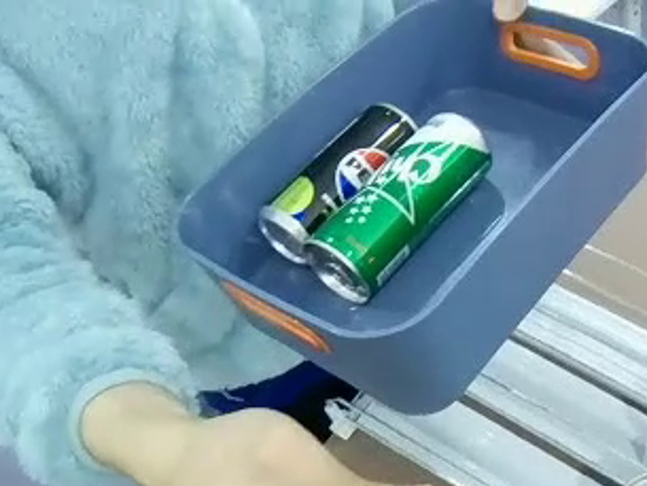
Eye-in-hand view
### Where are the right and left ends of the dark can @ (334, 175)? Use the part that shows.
(402, 110) and (268, 242)

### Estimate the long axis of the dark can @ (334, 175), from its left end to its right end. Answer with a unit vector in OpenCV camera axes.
(0.65, -0.70, 0.30)

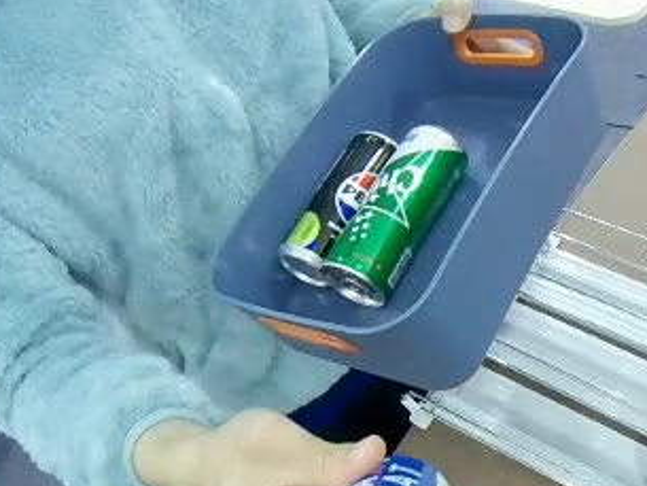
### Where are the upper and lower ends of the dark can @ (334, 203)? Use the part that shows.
(381, 134) and (290, 273)

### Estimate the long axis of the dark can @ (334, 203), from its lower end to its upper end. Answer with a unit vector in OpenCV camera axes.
(0.50, -0.81, 0.30)

